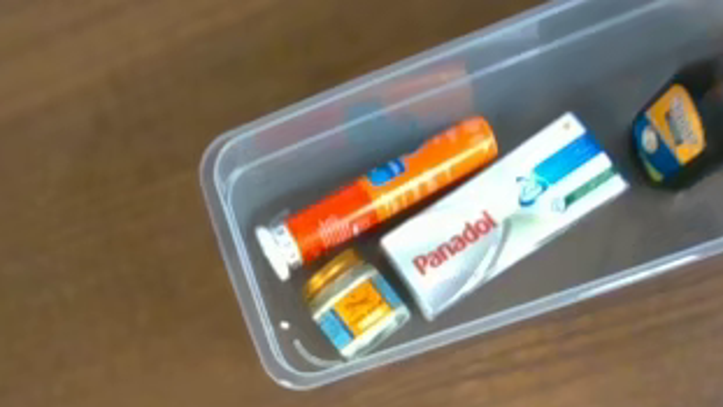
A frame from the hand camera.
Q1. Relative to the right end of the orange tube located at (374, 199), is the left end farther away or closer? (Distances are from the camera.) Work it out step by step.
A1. Ends: left (267, 258); right (492, 133)
Axis, right to left (right, down, forward): [-0.86, 0.45, -0.24]
Result: closer

